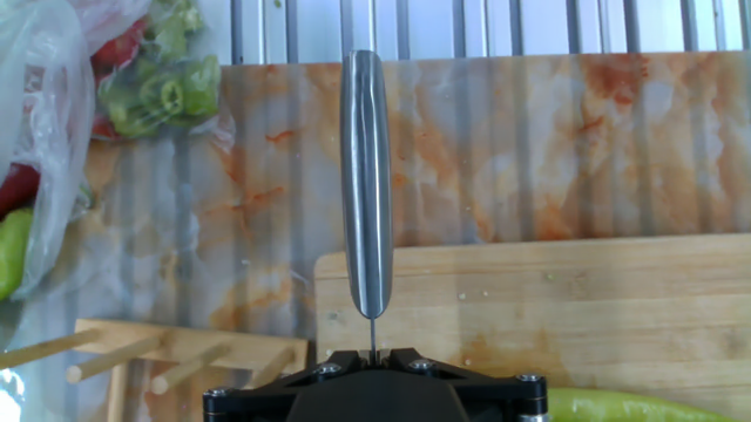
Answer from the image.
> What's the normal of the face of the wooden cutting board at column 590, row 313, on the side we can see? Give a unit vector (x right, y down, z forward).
[-0.05, -0.09, -0.99]
